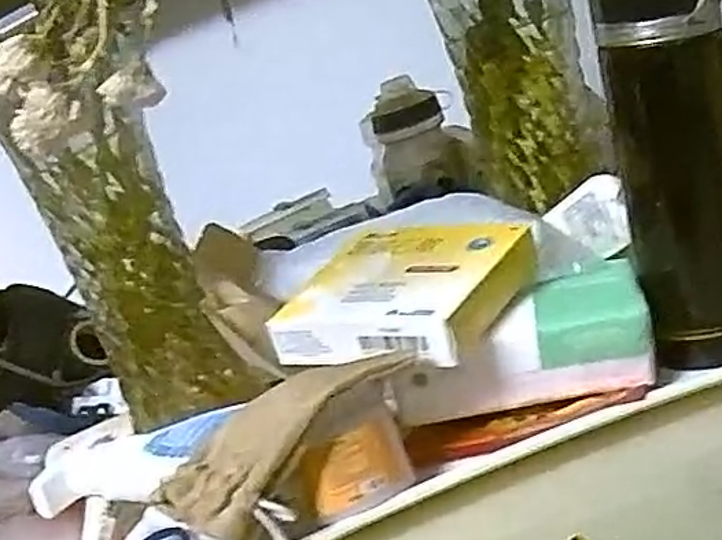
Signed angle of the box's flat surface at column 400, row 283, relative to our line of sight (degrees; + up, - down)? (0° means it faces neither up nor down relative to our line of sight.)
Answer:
62
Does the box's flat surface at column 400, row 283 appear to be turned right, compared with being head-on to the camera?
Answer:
no
